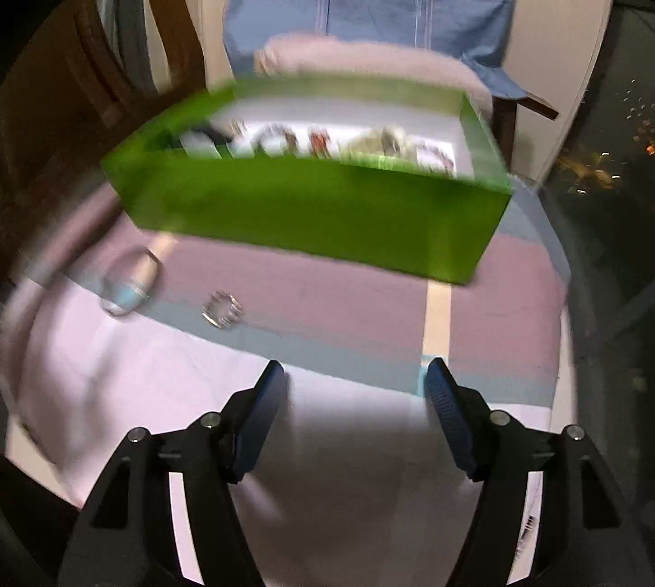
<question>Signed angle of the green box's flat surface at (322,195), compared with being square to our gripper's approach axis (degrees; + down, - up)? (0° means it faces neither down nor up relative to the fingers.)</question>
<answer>42</answer>
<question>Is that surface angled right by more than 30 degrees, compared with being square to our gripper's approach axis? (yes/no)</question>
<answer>no</answer>
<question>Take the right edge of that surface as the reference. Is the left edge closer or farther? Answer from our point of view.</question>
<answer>farther</answer>
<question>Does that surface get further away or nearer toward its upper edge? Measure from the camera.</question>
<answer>nearer</answer>
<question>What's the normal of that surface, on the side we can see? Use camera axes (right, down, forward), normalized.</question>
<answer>[-0.26, 0.82, -0.51]</answer>
